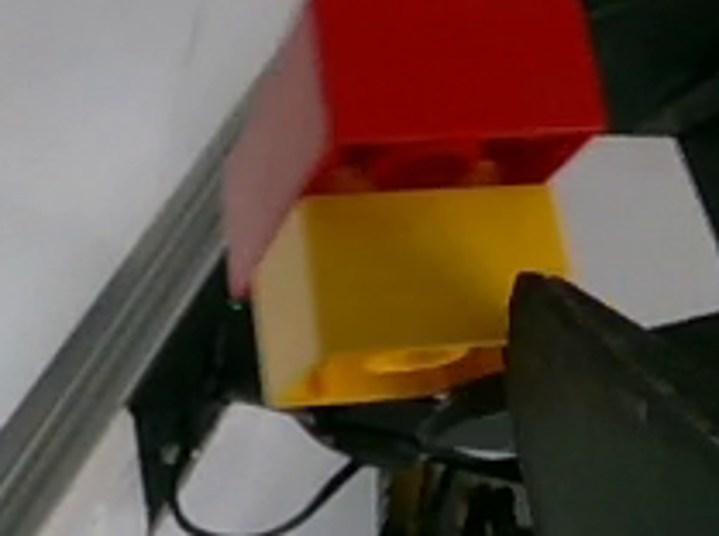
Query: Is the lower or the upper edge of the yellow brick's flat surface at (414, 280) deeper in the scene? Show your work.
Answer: Normal (right, down, forward): x=0.25, y=-0.19, z=-0.95
Result: upper
